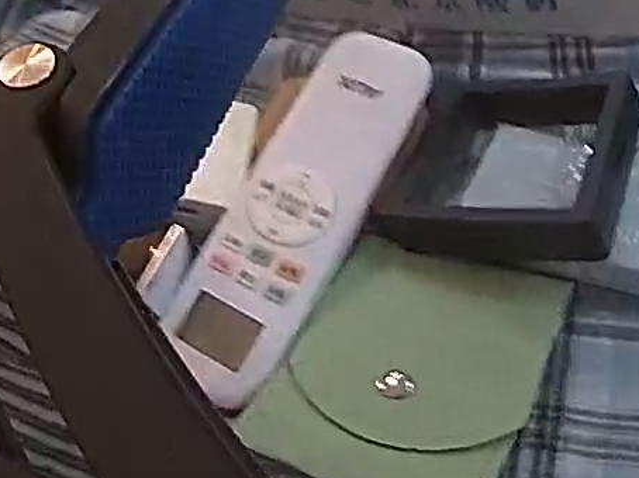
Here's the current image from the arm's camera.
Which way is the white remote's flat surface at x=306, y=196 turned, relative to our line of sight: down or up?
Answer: up
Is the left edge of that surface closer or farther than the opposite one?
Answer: farther
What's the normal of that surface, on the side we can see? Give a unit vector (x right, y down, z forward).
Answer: [-0.31, -0.34, -0.89]
